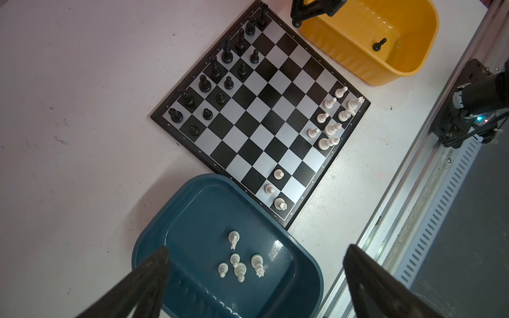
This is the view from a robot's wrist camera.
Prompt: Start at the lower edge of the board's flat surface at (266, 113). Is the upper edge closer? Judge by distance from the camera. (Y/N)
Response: N

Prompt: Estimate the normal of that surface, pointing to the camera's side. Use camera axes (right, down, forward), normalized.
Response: (0.13, -0.08, -0.99)

